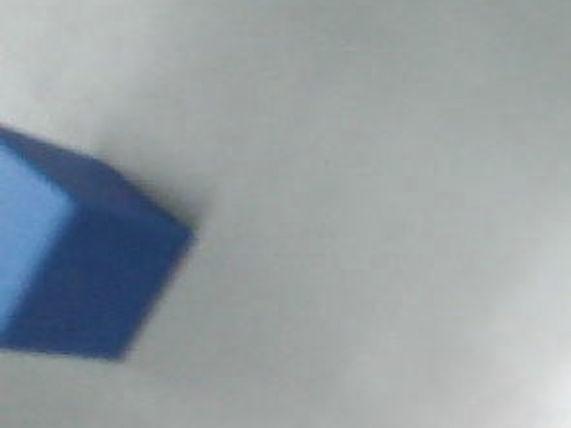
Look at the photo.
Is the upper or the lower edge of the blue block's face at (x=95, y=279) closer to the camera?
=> Upper
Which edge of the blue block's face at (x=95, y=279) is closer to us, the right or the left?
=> Left
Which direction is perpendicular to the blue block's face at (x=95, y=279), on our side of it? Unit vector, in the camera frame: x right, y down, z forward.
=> x=0.68, y=0.50, z=-0.54
